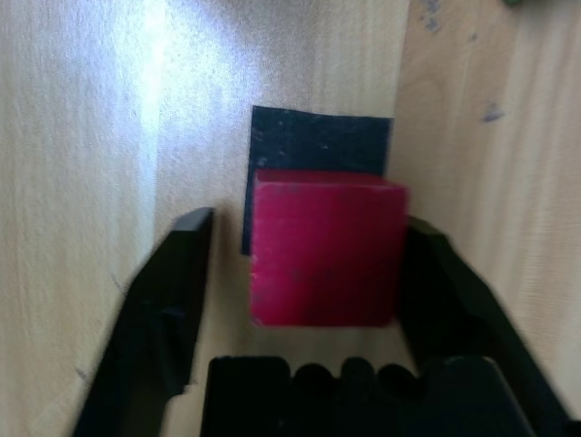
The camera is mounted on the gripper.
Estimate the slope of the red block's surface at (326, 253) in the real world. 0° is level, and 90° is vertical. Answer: 2 degrees.
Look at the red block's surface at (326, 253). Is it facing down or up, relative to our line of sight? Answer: Down.
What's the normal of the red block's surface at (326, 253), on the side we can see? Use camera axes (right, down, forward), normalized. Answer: [0.05, 0.22, -0.97]
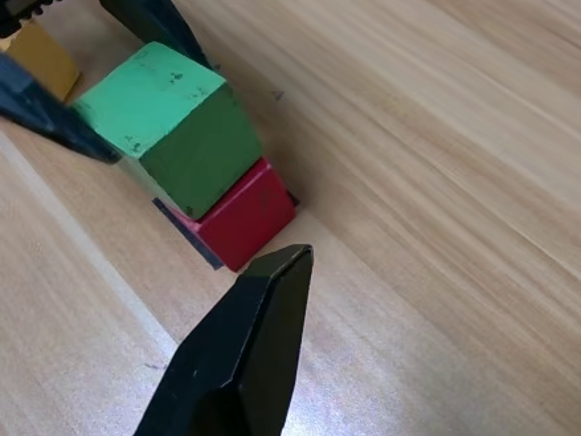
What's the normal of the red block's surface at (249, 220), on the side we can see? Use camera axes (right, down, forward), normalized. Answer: [0.62, 0.57, -0.54]
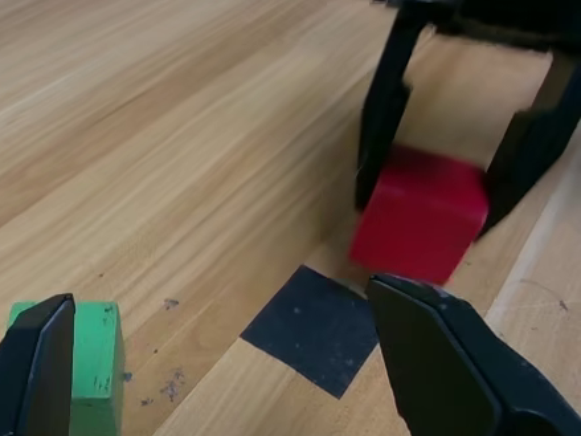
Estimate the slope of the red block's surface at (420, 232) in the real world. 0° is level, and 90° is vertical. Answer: 86 degrees.
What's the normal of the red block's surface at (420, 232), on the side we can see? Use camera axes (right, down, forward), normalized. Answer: [-0.26, 0.57, -0.78]
